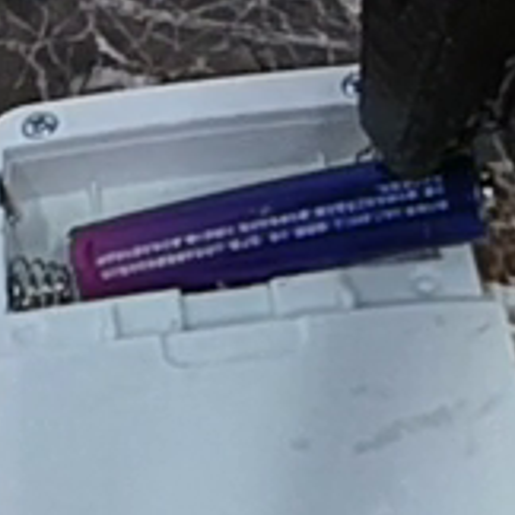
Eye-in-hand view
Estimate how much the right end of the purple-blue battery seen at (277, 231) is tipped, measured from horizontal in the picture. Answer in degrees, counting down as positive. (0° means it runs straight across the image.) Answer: -10
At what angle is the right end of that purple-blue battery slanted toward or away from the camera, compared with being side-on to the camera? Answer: toward by 8 deg
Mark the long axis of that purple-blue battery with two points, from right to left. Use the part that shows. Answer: (484, 200) and (71, 270)
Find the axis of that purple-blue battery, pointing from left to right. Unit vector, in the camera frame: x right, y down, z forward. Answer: x=0.97, y=-0.17, z=-0.16
